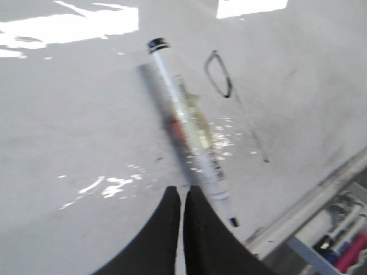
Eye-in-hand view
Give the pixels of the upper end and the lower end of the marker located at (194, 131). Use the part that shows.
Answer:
(155, 38) and (234, 227)
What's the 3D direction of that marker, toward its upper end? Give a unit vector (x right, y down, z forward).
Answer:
x=-0.39, y=-0.92, z=-0.06
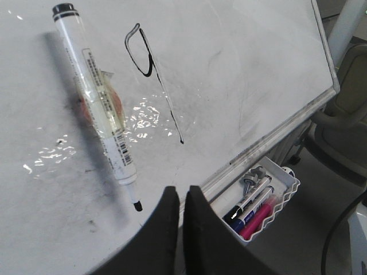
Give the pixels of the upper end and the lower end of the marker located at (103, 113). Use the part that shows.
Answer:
(61, 3) and (139, 211)
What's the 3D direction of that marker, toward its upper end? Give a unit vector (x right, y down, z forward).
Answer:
x=-0.31, y=-0.93, z=-0.19
